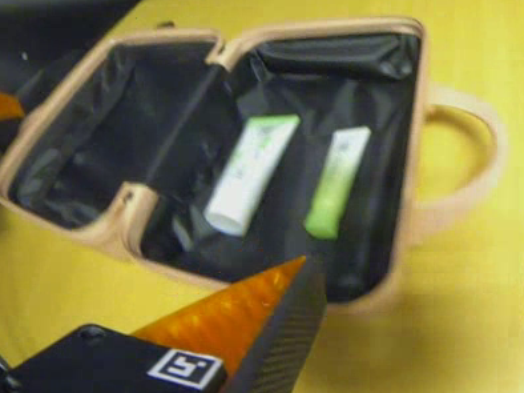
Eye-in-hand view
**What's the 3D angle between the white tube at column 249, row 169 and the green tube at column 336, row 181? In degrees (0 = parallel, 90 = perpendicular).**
5 degrees.

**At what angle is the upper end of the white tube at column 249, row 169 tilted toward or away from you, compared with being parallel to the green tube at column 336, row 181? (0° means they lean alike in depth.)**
5 degrees away from me.

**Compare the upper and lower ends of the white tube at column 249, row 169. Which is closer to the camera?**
The lower end.

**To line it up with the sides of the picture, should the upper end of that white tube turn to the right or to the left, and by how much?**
Turn it 28 degrees to the left.

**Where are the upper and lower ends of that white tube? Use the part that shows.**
column 282, row 109 and column 218, row 229

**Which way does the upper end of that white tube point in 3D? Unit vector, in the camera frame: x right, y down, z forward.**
x=0.36, y=-0.82, z=0.45

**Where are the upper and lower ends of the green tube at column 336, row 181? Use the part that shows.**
column 356, row 125 and column 317, row 238

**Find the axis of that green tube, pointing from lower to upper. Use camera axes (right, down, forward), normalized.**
x=0.35, y=-0.85, z=0.38

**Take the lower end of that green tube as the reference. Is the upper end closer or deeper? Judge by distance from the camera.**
Deeper.

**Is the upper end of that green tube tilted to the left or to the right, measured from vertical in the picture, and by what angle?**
19 degrees to the right.

